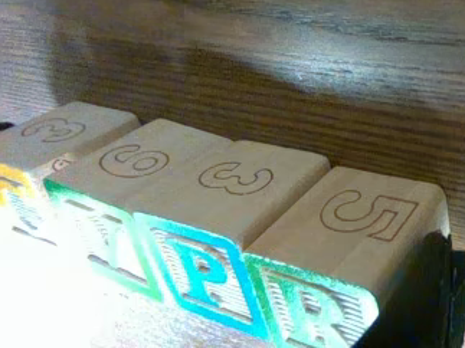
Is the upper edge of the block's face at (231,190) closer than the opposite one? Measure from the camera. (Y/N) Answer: N
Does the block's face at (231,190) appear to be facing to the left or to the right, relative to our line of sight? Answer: Left.
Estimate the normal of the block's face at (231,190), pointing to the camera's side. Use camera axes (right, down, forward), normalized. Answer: x=-0.26, y=-0.80, z=-0.54
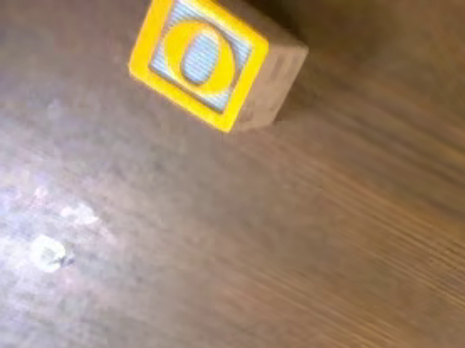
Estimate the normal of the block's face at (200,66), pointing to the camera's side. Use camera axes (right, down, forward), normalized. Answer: x=-0.45, y=0.19, z=-0.87
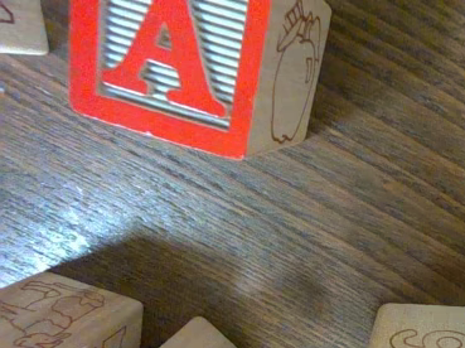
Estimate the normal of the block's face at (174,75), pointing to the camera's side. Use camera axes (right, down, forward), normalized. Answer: x=-0.45, y=0.14, z=-0.88
